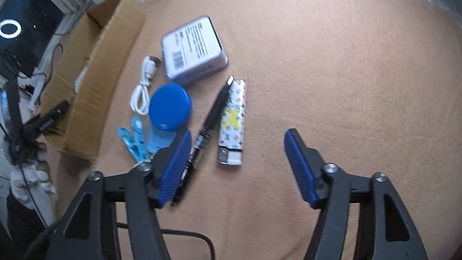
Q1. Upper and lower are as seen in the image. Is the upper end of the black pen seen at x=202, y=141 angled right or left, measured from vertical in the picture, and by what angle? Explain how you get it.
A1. Ends: upper x=232, y=76; lower x=173, y=206
Result: 24 deg right

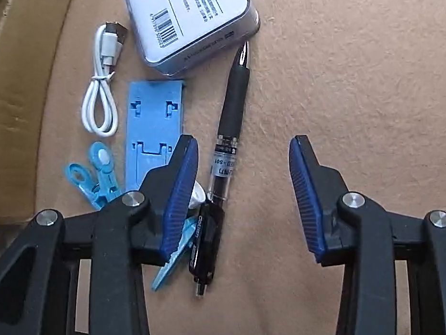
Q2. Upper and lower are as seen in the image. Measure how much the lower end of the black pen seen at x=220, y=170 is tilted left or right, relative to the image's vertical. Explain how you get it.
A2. Ends: lower x=196, y=296; upper x=245, y=41
Result: 11 deg left

